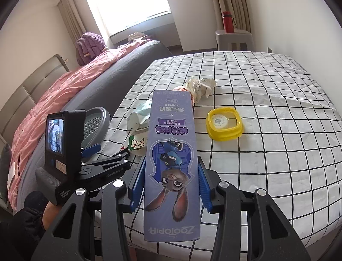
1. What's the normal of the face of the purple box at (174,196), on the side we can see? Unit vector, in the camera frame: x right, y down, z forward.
(0.06, -0.55, -0.84)
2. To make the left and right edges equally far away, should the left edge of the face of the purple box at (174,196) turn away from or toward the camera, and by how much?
turn it away from the camera by 5 deg
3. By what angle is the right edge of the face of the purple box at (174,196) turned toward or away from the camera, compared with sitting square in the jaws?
away by 3 deg
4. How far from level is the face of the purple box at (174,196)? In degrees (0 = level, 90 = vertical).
20 deg
